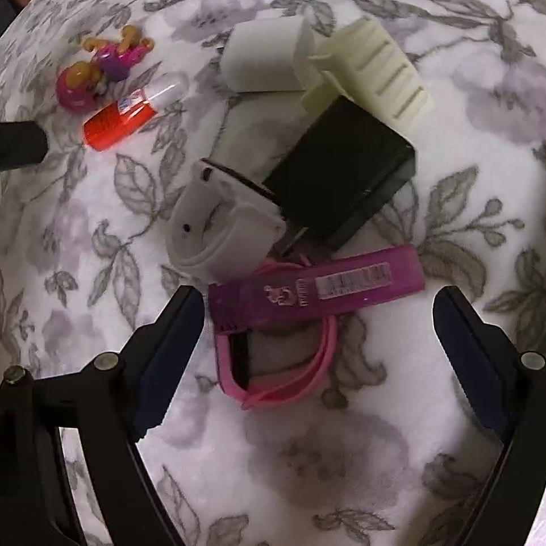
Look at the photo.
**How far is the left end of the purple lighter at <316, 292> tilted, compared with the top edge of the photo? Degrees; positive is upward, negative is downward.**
-13

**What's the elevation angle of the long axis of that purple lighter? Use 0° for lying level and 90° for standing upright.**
10 deg.

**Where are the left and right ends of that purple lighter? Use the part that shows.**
<210, 313> and <421, 266>

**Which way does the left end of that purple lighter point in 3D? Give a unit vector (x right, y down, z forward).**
x=-0.97, y=0.21, z=0.11

